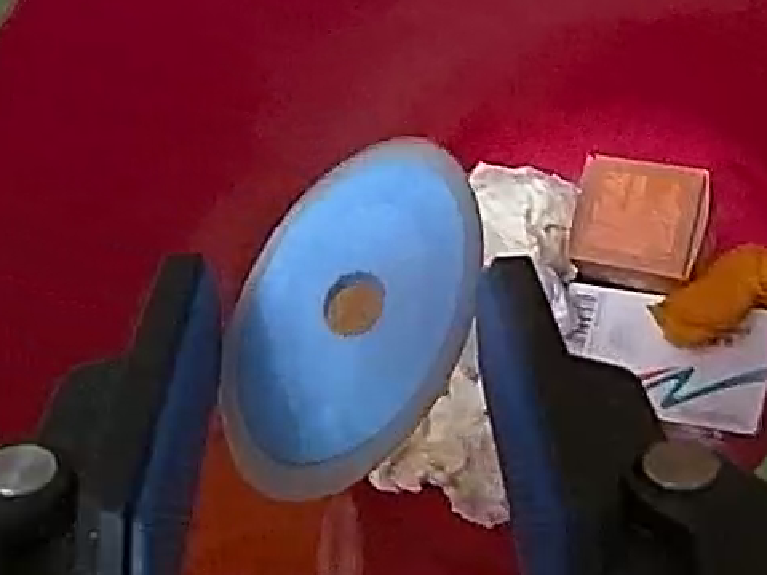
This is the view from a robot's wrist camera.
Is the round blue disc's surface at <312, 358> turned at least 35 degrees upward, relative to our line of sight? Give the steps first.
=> Normal (right, down, forward): (-0.16, -0.40, -0.90)
Result: no
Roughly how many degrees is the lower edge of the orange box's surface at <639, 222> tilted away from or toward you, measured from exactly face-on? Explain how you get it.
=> Normal (right, down, forward): (-0.43, -0.21, -0.88)
Result: toward by 15 degrees
